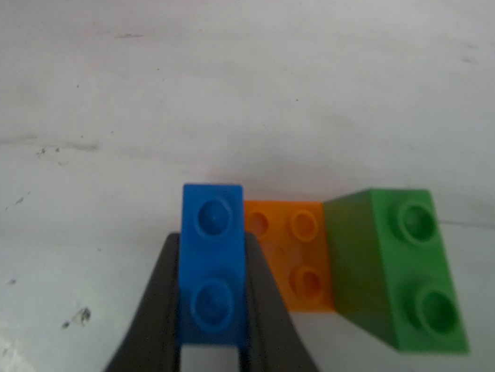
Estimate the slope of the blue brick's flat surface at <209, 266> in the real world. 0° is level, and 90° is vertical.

3 degrees.

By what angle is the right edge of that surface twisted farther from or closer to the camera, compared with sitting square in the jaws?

1 degree closer to the camera.

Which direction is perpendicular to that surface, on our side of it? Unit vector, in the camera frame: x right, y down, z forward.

(0.09, -0.08, -0.99)

